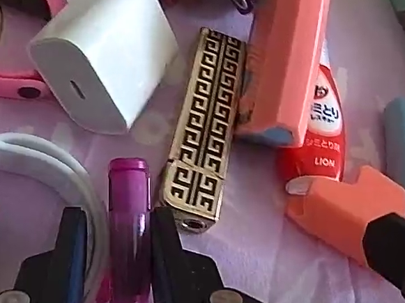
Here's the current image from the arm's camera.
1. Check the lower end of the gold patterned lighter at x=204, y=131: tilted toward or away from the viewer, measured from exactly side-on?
toward
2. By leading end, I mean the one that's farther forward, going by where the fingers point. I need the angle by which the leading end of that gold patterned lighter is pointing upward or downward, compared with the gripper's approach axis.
up by 42°
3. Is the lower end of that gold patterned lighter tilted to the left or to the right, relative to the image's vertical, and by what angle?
left by 11°
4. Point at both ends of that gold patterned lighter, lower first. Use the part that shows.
x=183, y=231 and x=222, y=30
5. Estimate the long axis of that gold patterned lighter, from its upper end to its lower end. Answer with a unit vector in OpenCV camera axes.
x=-0.17, y=0.85, z=-0.49
